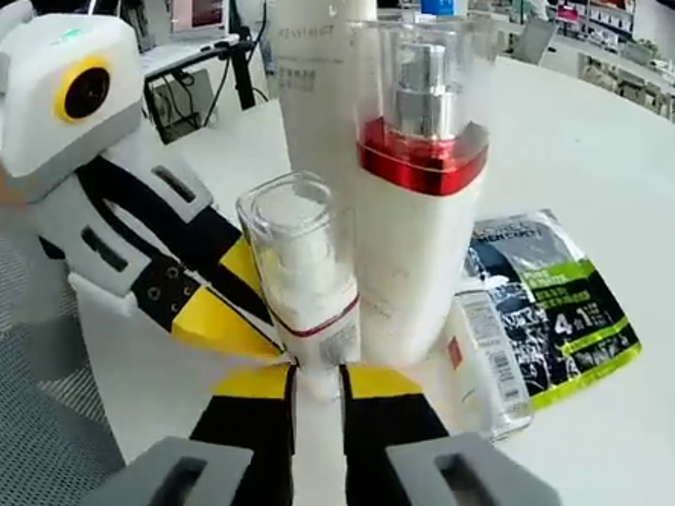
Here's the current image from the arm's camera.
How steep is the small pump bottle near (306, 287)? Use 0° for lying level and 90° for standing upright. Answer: 86°.
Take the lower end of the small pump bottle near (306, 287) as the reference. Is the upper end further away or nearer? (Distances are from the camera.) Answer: Nearer.
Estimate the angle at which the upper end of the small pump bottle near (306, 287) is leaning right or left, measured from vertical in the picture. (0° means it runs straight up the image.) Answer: 13° left.
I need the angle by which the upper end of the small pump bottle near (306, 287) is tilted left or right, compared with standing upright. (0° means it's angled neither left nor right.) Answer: 0°.
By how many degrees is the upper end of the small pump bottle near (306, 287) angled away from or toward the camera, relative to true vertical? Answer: 4° away.
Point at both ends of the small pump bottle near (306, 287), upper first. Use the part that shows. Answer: (282, 174) and (332, 398)
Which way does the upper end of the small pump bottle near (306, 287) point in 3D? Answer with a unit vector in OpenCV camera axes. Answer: x=-0.09, y=-0.75, z=-0.66
